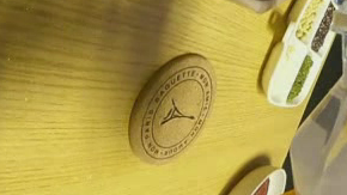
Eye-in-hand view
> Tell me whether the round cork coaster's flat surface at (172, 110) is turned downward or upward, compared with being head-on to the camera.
Down
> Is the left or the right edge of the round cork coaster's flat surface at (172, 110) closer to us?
Left
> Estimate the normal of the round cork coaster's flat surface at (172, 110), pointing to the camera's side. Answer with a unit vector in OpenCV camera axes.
(0.75, 0.37, -0.55)
